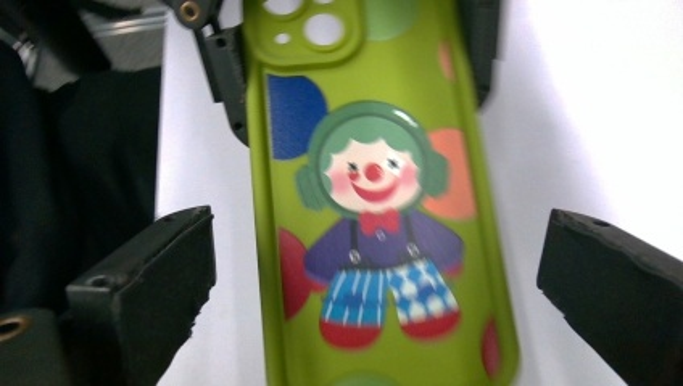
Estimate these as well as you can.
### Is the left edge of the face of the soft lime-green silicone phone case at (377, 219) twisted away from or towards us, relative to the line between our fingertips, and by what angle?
3 degrees away from us

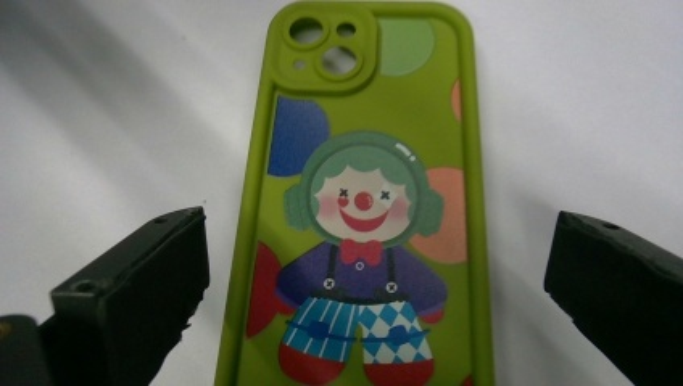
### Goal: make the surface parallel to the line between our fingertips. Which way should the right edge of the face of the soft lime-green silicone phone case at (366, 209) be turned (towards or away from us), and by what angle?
turn it 4 degrees away from us

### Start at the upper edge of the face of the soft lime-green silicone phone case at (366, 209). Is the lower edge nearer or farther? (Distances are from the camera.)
nearer

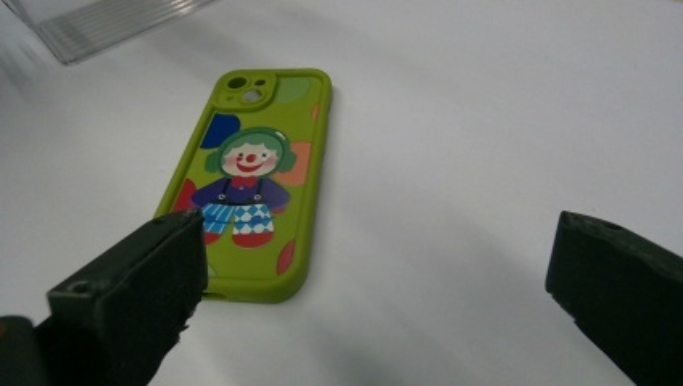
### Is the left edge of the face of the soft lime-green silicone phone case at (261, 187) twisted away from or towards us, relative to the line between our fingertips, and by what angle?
5 degrees away from us

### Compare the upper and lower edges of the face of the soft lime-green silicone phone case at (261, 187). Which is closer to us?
the lower edge

